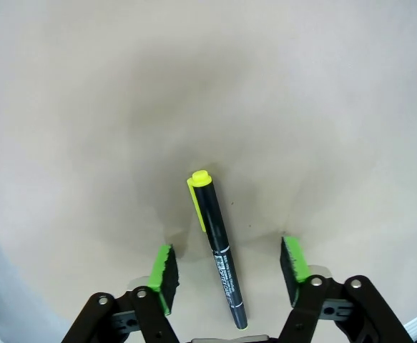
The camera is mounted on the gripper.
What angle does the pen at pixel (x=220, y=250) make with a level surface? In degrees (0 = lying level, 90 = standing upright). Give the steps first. Ends: upper (x=196, y=171); lower (x=244, y=328)
Axis, lower to upper (right, down, forward): (-0.25, -0.91, -0.32)
Up: (-0.04, 0.36, -0.93)
Result: 1°
